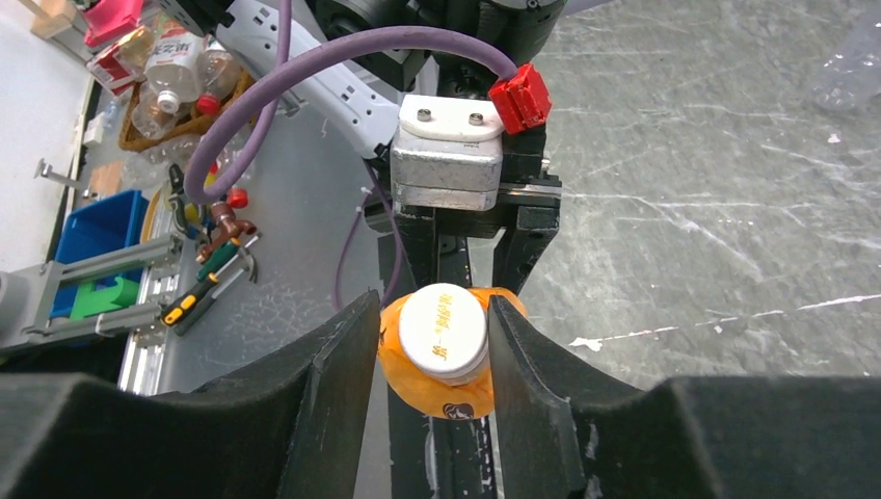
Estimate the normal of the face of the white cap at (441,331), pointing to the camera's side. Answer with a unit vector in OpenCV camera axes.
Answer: [-0.04, -0.43, -0.90]
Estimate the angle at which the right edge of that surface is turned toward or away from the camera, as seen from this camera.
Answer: 2 degrees toward the camera.
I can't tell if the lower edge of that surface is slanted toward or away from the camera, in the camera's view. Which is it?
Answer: Toward the camera.
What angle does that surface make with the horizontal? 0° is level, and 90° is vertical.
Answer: 17 degrees.
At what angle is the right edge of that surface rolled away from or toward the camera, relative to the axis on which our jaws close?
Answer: 1 degree toward the camera.
